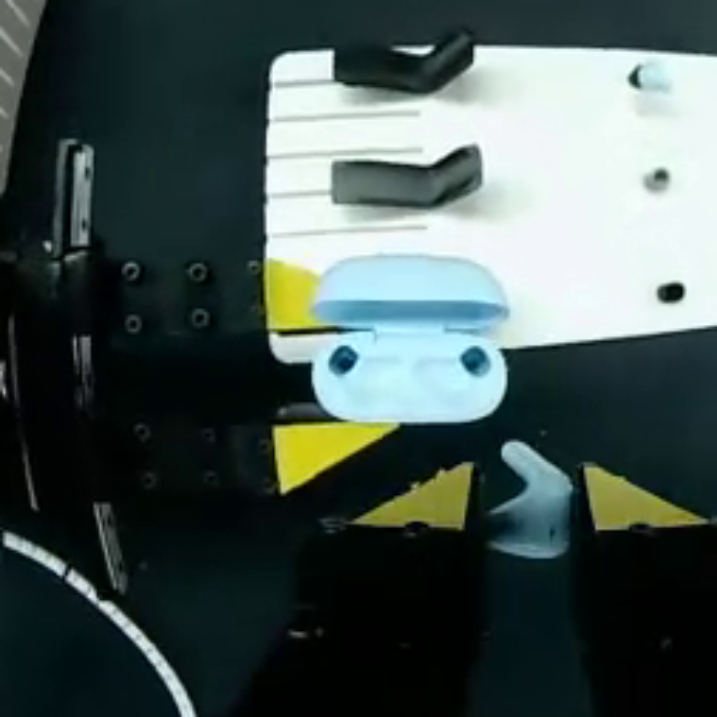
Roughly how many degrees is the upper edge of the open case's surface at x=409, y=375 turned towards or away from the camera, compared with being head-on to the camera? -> towards by 4 deg
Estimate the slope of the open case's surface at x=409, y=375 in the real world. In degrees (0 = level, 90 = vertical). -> 1 deg
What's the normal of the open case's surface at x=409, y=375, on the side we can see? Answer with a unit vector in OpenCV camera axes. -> [-0.10, 0.04, -0.99]
